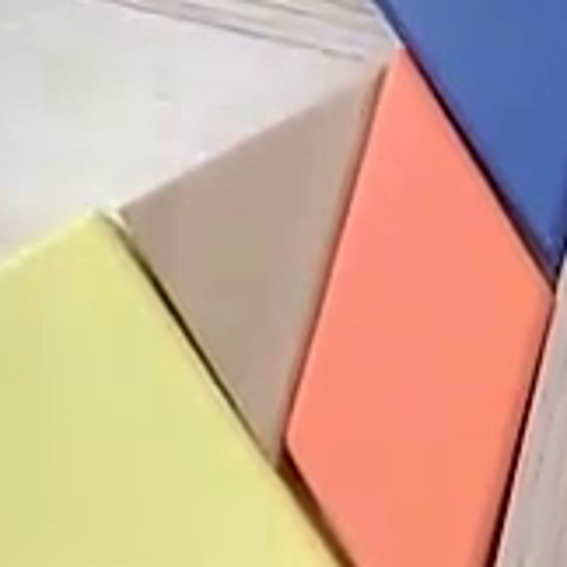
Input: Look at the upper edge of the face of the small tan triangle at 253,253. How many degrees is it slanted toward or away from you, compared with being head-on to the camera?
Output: Away by 13°
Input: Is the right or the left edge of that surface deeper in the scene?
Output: Left
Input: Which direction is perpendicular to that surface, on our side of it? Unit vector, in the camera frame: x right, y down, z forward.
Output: x=-0.22, y=-0.21, z=-0.95
